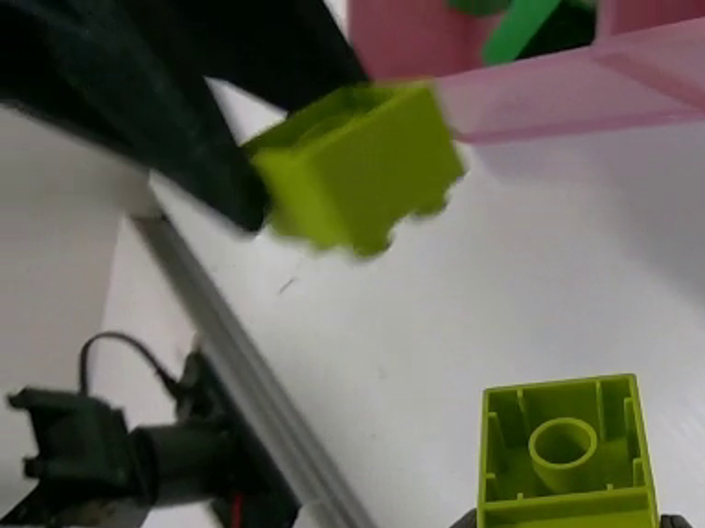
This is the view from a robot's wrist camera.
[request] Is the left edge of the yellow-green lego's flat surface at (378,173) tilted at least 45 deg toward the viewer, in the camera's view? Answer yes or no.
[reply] no
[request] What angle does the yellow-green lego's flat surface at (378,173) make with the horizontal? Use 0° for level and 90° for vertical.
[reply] 87 deg
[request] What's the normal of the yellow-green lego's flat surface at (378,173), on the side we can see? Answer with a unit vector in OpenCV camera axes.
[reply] (0.48, -0.03, -0.88)
